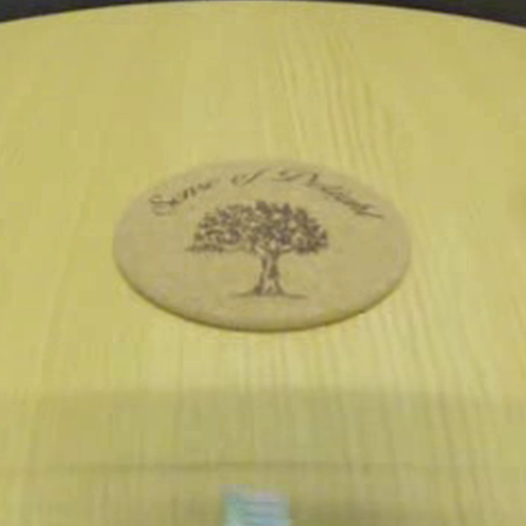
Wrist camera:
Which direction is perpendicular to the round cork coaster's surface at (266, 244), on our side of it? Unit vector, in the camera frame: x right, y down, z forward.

[0.02, -0.73, -0.68]

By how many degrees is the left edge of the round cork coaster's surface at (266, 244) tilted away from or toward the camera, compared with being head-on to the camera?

Toward the camera by 2°

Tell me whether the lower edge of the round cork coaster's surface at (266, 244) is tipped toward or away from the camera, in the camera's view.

Toward the camera

